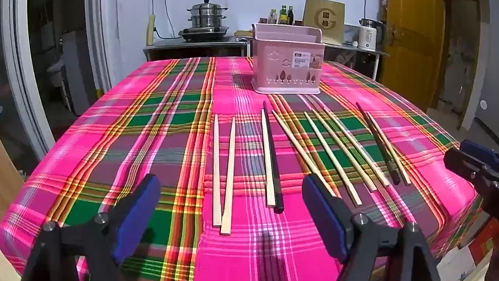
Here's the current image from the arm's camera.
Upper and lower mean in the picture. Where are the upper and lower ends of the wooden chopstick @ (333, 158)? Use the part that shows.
(304, 112) and (359, 205)
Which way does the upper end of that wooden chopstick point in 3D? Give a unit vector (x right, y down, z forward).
[-0.08, -0.56, 0.82]
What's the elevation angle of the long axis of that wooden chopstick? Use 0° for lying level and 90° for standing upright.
0 degrees
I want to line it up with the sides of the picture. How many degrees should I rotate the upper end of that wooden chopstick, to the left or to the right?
Turn it 31 degrees right
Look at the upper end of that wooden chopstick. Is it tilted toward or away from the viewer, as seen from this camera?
Away
